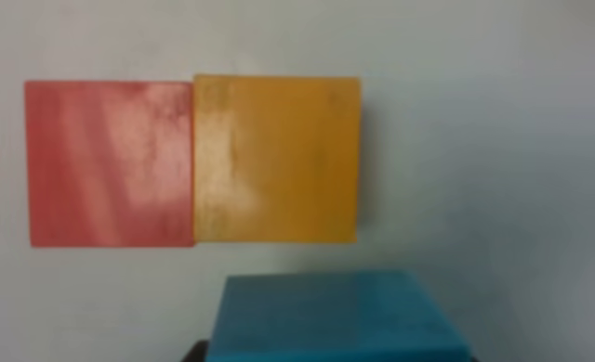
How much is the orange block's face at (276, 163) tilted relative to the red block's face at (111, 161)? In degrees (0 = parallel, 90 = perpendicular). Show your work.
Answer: Normal (right, down, forward): [0.03, 0.02, -1.00]
Other normal: [0.01, 0.02, -1.00]
Result: 1°
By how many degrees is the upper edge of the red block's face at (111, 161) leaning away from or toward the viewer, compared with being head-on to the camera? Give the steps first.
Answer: Normal (right, down, forward): [0.01, 0.02, -1.00]
Result: 0°
